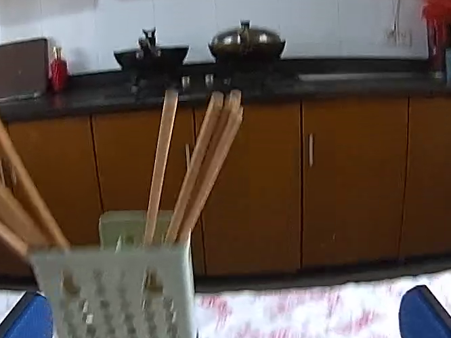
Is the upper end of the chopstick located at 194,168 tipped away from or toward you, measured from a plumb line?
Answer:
Toward.
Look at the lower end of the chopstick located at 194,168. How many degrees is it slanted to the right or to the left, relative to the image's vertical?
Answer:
Left by 19°.
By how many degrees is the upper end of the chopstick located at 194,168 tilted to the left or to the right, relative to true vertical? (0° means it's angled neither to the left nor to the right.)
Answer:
Right by 21°.
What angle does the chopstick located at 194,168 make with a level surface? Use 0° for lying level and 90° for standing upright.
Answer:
63°.
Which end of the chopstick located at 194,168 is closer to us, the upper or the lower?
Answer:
Upper.
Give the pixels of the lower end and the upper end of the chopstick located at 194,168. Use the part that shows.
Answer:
168,245 and 221,92
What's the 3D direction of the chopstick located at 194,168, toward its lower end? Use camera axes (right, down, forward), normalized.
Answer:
[-0.32, 0.81, 0.49]
